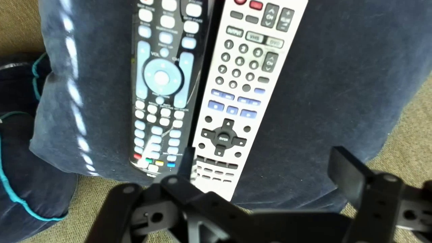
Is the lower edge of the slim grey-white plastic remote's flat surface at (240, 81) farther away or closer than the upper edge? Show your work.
Normal (right, down, forward): [-0.02, 0.53, -0.85]
Result: Farther away.
